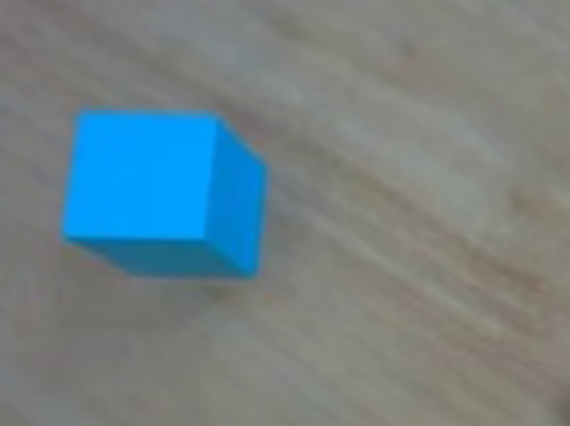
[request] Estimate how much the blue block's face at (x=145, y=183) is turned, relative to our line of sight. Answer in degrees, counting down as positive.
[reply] -23
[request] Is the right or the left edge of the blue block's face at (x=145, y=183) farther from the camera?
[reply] the left edge
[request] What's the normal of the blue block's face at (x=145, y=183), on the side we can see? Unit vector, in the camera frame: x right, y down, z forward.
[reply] [-0.31, -0.33, -0.89]
